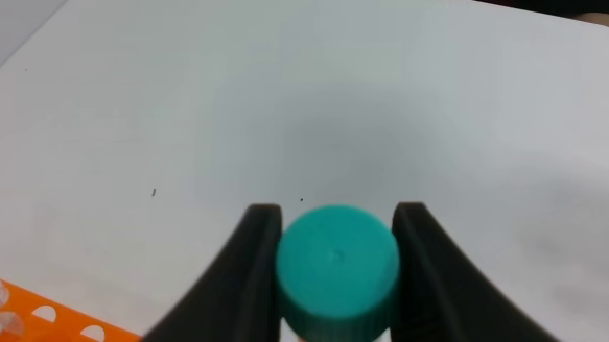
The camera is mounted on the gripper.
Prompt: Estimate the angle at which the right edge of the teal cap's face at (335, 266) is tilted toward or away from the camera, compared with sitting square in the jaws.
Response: 1 degree away

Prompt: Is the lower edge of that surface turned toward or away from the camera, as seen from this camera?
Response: toward

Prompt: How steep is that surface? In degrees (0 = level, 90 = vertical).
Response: 2 degrees

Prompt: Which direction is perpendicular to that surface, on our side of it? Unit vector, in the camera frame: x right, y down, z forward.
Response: x=-0.01, y=-0.64, z=-0.77

